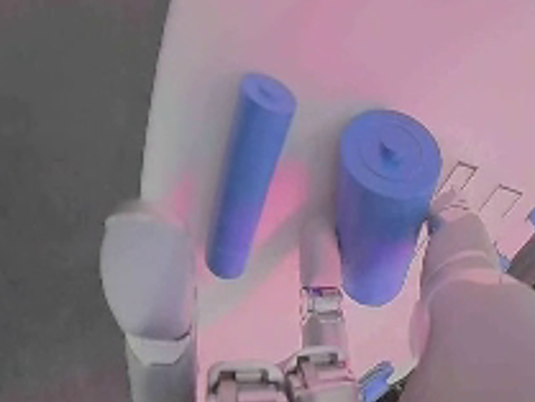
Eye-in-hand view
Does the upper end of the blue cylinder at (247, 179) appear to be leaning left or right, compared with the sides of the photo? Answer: Right
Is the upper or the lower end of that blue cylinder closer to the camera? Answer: The upper end
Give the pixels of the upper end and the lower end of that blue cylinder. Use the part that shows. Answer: (278, 81) and (221, 277)
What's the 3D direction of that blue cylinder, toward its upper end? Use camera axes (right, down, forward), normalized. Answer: [0.31, -0.75, -0.58]
